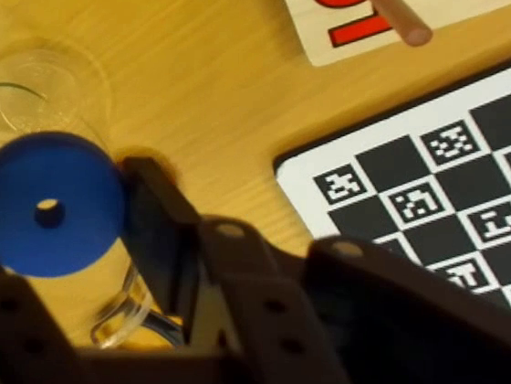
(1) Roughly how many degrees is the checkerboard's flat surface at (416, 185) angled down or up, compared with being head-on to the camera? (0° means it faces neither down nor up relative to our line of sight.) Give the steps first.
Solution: Normal (right, down, forward): x=0.09, y=0.53, z=-0.84
Result: down by 32°
